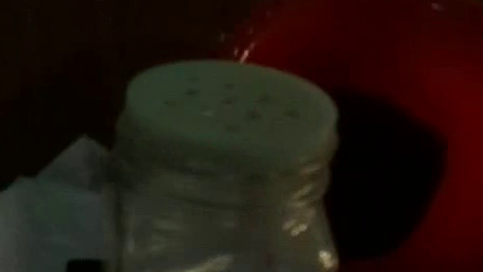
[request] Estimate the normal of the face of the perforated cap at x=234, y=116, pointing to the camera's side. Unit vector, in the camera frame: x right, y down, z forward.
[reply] (0.16, -0.87, -0.47)
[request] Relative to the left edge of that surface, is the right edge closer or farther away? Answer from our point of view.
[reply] farther away
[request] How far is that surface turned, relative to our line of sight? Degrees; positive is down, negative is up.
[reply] -63
